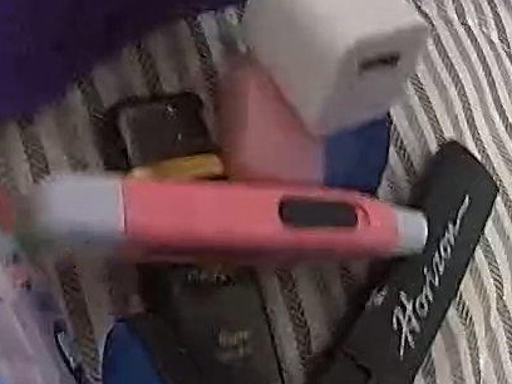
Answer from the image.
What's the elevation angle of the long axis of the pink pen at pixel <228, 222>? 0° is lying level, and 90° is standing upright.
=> 5°
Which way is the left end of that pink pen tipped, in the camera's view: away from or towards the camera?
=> towards the camera
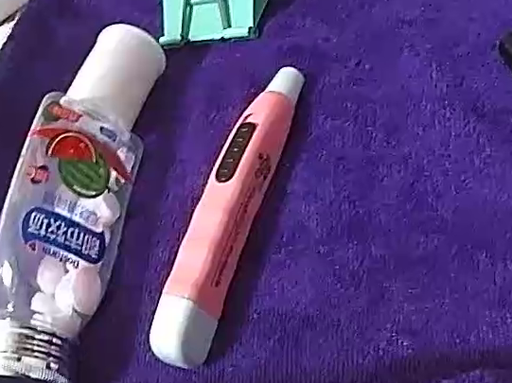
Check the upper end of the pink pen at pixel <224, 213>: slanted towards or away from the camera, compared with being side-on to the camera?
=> away from the camera
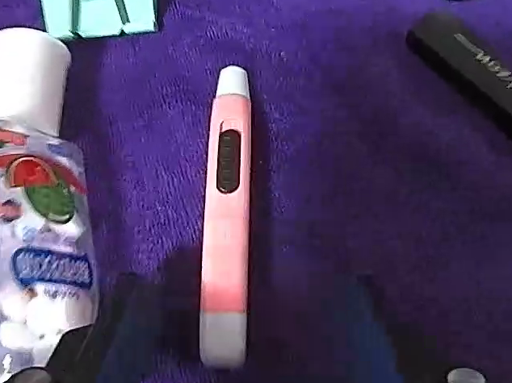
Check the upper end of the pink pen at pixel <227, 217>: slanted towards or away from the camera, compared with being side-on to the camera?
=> away from the camera
